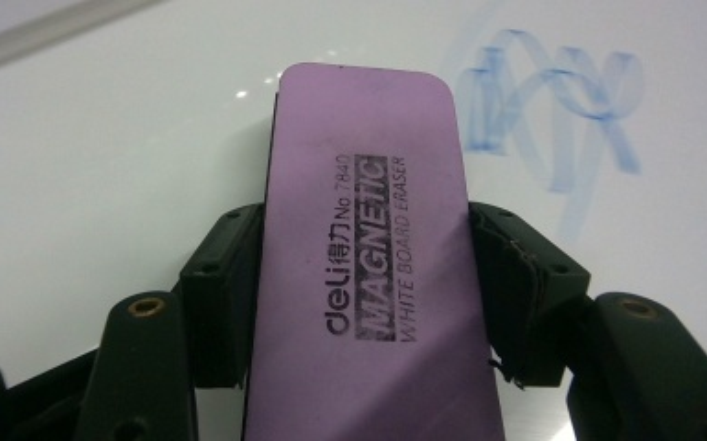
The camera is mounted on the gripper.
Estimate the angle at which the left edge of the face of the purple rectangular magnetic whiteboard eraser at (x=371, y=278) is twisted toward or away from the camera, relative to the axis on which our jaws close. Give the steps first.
Normal (right, down, forward): x=0.14, y=-0.40, z=-0.91
Line between the fingertips: x=1.00, y=0.00, z=0.07
Result: Toward by 5°
